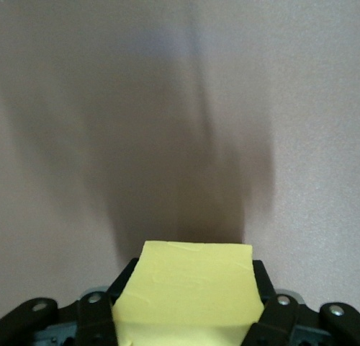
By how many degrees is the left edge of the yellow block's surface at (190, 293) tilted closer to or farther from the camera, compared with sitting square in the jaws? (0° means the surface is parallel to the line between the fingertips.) 4 degrees closer to the camera
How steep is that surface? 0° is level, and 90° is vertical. 87 degrees
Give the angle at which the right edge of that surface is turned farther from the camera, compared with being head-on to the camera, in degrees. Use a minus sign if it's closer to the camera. 0
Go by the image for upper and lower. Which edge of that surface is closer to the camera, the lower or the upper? The lower edge
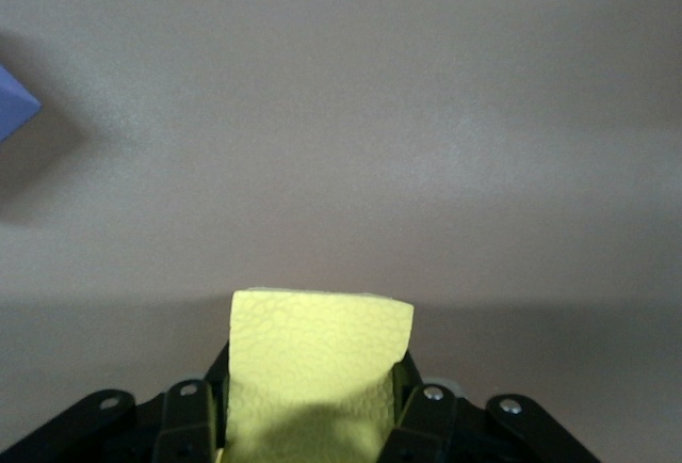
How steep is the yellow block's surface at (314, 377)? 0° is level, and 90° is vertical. 8 degrees
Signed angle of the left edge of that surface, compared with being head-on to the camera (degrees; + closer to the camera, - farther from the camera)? 5
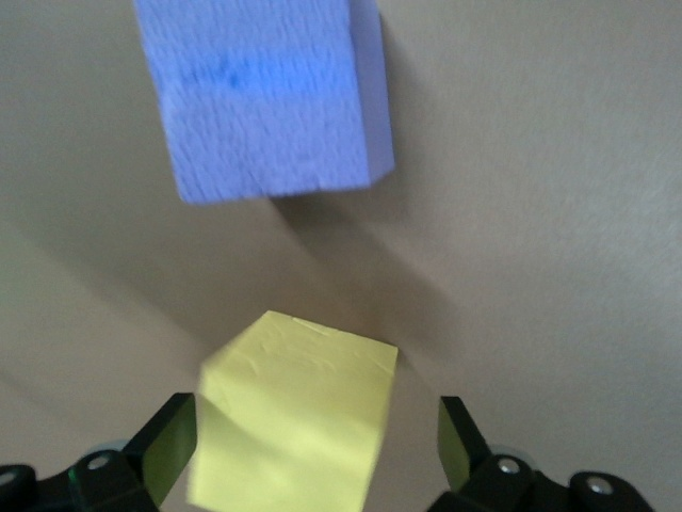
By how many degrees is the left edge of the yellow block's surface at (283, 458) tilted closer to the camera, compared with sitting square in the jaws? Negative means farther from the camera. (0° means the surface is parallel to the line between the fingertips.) -12
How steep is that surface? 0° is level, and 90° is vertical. 2 degrees
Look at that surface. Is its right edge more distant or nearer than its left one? Nearer
